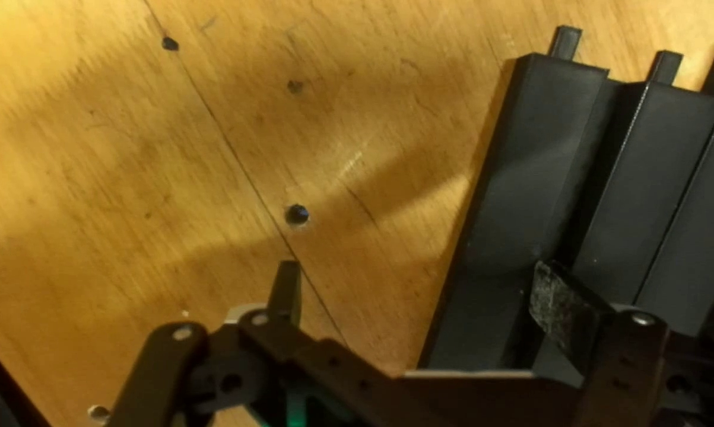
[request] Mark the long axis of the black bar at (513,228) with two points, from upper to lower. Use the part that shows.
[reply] (577,61) and (453,382)
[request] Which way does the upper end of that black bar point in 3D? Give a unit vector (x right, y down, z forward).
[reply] [0.26, -0.93, -0.26]
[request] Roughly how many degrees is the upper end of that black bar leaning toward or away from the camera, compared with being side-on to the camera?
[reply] 12° toward.
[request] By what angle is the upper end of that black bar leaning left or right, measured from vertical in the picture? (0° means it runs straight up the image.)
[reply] 21° right.
